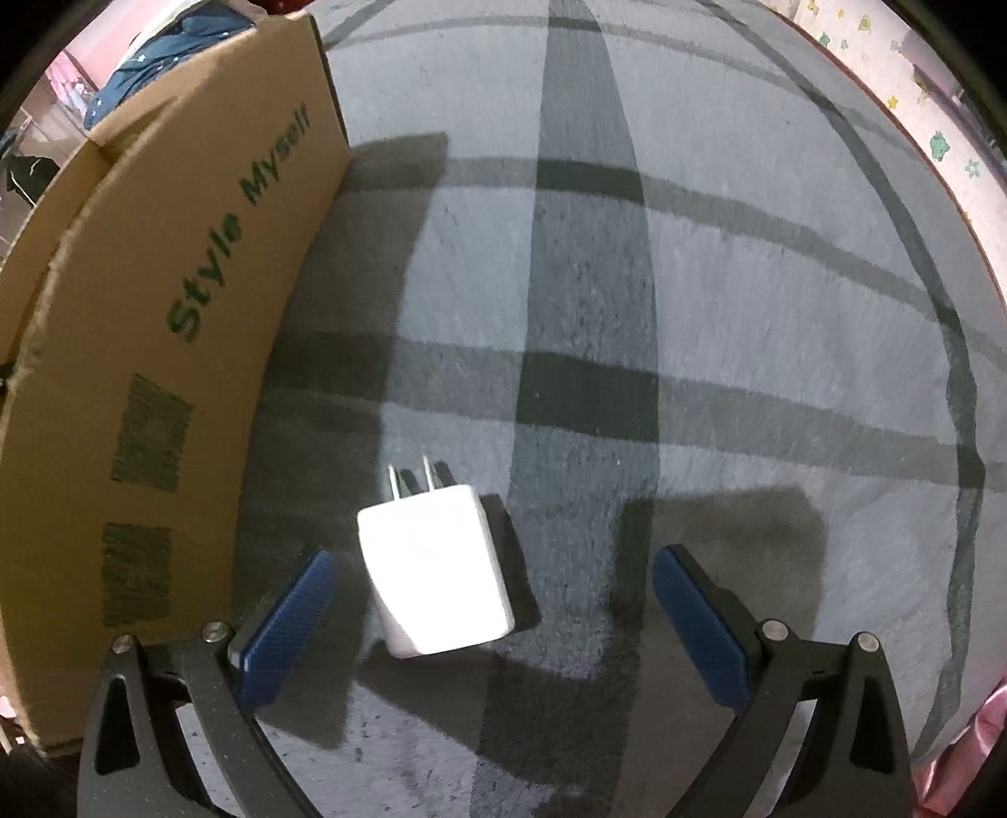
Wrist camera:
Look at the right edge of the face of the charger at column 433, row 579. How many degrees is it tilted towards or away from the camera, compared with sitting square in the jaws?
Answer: Towards the camera by 3°
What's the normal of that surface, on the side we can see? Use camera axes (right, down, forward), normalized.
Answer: (-0.03, -0.33, -0.94)
